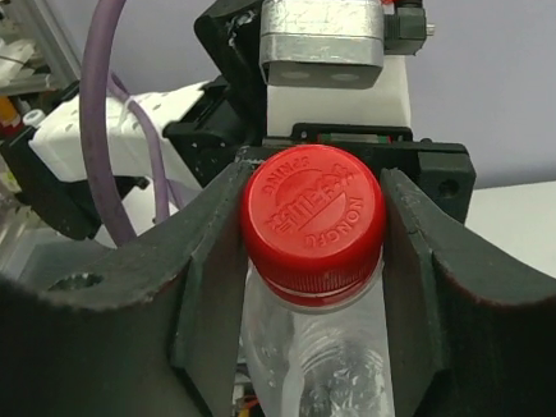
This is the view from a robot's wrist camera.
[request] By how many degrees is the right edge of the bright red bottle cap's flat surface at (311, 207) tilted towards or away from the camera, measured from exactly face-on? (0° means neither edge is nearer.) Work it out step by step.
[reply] Normal (right, down, forward): x=-0.09, y=-0.51, z=-0.86
Result: Towards the camera by 3°
